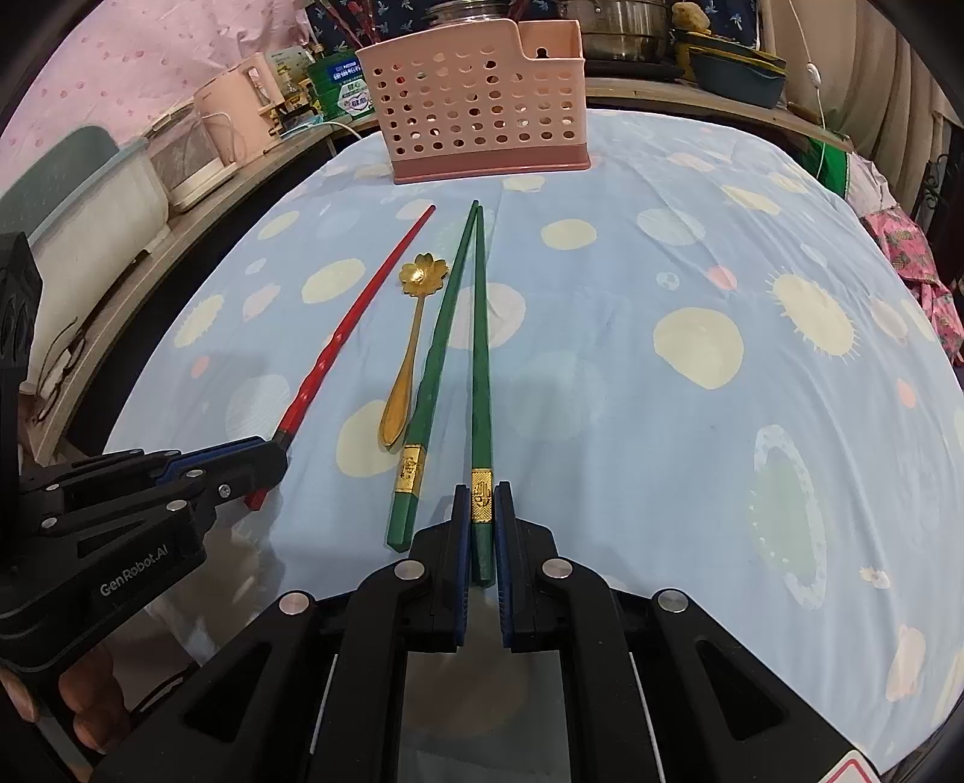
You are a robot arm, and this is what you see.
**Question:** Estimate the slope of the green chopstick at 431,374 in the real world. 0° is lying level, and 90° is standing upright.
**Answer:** 1°

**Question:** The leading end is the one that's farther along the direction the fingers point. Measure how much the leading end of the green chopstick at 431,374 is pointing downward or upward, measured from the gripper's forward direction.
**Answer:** upward by 42°

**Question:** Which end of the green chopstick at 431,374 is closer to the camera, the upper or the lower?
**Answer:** the lower end

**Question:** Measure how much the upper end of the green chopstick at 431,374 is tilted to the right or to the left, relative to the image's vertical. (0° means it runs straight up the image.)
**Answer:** to the right by 13°

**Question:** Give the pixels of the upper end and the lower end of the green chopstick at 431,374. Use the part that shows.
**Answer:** 476,200 and 396,551

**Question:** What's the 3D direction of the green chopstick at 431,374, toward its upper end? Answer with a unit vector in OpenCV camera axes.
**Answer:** (0.10, -0.81, 0.58)

